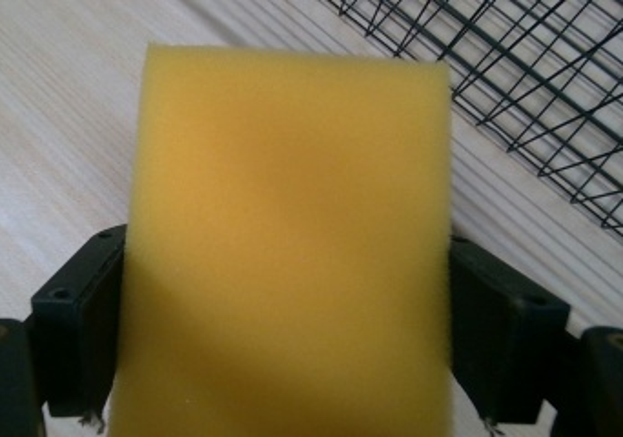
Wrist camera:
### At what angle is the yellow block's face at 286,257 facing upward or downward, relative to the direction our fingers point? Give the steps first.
Normal (right, down, forward): (0.20, -0.09, -0.97)
Fingers: (-0.18, -0.31, 0.93)
Result: 23 degrees up.

